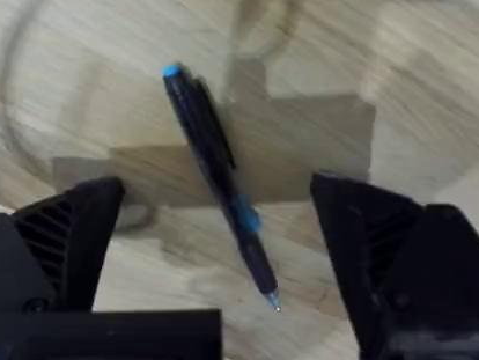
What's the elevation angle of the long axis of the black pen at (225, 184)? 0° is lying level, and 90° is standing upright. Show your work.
Ends: upper (175, 63); lower (277, 311)
Axis, lower to upper (right, down, forward): x=-0.32, y=-0.82, z=-0.47
Up: x=0.10, y=0.46, z=-0.88
Result: 1 degree
